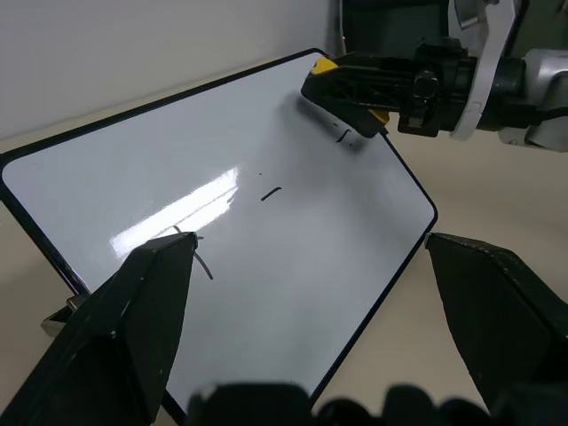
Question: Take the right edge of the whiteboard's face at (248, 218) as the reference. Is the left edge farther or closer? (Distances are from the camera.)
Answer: closer

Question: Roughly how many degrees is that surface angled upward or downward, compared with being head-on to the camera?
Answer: up by 21°

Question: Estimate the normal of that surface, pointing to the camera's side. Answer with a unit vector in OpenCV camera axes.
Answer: [0.51, -0.34, -0.79]

